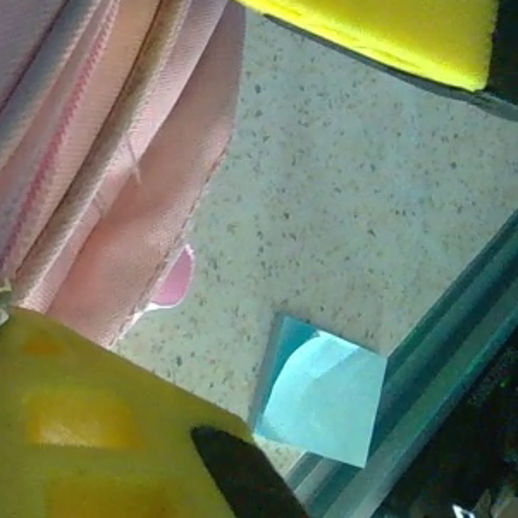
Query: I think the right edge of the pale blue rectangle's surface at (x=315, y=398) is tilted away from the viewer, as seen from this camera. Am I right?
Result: yes
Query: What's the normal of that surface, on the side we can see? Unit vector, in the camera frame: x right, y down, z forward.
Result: (0.76, 0.14, -0.63)
